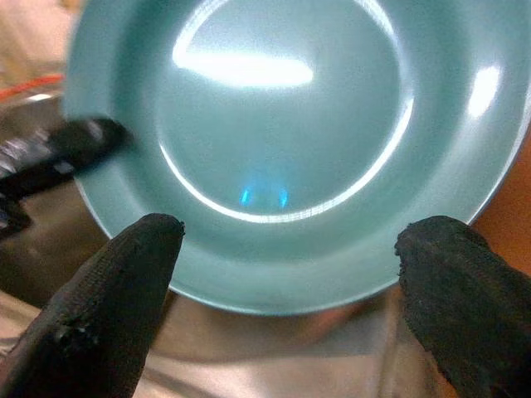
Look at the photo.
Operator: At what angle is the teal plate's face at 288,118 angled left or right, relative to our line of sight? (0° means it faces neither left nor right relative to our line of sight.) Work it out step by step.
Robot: Normal (right, down, forward): x=-0.34, y=-0.07, z=-0.94
Result: left by 17 degrees
